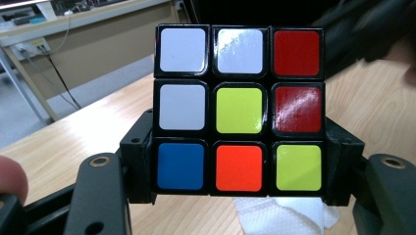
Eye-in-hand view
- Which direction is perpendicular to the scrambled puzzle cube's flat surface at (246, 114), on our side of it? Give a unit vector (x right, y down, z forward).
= x=-0.01, y=0.03, z=-1.00
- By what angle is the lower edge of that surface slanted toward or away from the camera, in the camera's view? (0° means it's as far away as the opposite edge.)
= away by 1°
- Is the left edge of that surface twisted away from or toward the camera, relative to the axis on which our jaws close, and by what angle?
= away by 1°
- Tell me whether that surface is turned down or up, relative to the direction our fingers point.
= up
